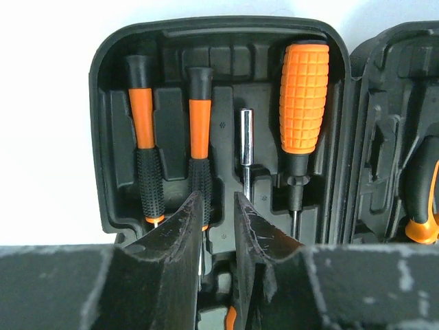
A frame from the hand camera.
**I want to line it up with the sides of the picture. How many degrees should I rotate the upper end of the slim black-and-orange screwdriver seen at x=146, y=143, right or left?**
Turn it right by 6 degrees

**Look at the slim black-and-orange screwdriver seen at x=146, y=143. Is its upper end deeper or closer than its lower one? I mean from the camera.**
Closer

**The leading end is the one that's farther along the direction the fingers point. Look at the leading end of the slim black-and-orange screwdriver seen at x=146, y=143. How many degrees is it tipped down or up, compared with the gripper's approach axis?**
Up by 58 degrees

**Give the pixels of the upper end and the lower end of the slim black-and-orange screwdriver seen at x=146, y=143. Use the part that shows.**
x=136, y=55 and x=155, y=226

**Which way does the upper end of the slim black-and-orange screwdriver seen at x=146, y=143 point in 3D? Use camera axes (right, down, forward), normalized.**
x=-0.03, y=-0.95, z=-0.31

